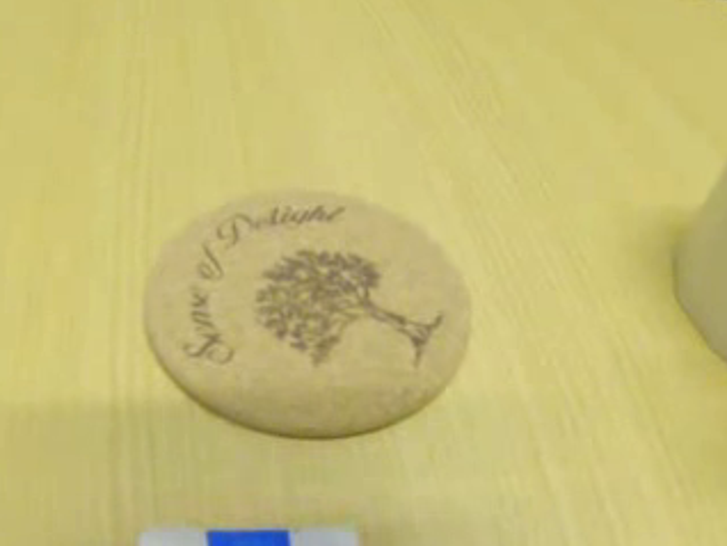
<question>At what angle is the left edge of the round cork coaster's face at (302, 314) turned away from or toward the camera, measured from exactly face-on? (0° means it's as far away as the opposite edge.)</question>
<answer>5 degrees toward.</answer>
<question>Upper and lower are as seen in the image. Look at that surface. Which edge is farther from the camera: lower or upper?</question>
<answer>Upper.</answer>
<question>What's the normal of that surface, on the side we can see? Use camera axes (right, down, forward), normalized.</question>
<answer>[0.14, -0.68, -0.72]</answer>
